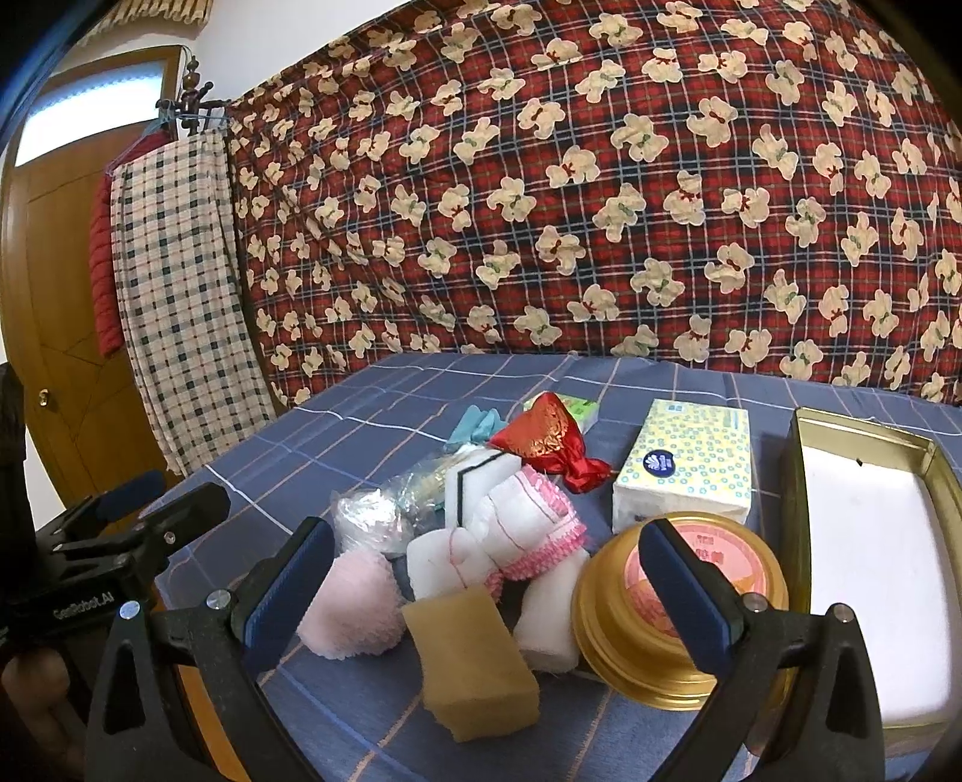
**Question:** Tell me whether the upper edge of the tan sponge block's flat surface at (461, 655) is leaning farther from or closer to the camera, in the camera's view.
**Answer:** farther

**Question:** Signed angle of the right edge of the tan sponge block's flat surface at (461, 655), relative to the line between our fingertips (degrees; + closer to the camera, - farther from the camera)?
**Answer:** 8

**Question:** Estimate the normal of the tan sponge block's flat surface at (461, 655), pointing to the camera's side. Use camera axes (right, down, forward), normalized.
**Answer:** x=-0.13, y=-0.91, z=-0.38

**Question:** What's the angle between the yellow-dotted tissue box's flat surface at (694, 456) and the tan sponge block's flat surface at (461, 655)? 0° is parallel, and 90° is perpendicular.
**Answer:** 3°

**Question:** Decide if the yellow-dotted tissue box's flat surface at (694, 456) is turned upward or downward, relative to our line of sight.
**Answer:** up

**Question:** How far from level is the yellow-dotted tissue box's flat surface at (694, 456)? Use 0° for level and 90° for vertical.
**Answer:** 2°

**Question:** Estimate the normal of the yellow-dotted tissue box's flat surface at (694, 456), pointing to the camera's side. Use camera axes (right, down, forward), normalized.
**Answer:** x=-0.17, y=-0.90, z=-0.41

